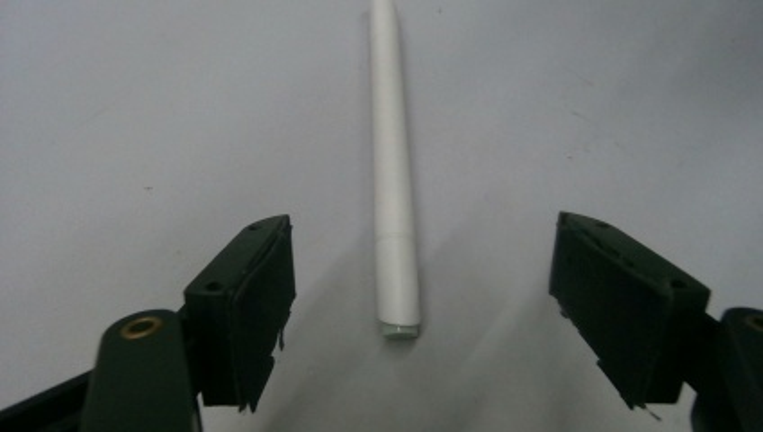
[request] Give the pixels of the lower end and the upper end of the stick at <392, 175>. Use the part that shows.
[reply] <401, 338> and <381, 0>
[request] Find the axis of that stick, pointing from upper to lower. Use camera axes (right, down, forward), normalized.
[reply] (0.04, 0.89, -0.45)
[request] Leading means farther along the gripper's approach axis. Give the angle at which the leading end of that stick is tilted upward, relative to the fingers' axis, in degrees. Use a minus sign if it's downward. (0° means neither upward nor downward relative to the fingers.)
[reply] 46
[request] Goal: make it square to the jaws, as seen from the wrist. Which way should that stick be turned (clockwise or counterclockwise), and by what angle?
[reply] turn it clockwise by 3°
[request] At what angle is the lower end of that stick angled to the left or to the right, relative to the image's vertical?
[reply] to the right by 3°
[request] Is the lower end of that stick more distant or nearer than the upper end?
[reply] nearer
